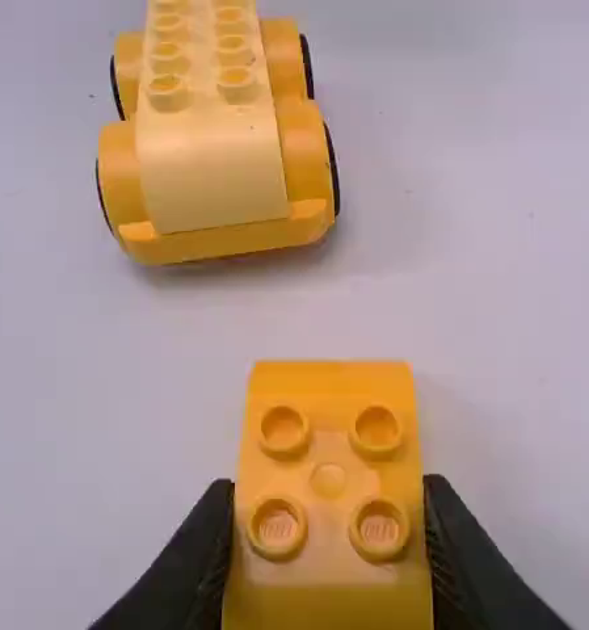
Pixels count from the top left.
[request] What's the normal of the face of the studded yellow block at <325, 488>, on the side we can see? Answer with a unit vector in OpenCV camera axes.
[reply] x=-0.08, y=-0.56, z=-0.82
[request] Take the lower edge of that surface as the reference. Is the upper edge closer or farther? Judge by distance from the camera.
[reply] Farther.
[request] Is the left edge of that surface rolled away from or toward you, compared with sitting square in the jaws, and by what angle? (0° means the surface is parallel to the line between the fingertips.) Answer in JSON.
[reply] {"direction": "none", "degrees": 0}
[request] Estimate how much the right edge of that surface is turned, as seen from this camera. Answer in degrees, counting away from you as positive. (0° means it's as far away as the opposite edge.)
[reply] -2
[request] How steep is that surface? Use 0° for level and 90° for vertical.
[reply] 2 degrees.
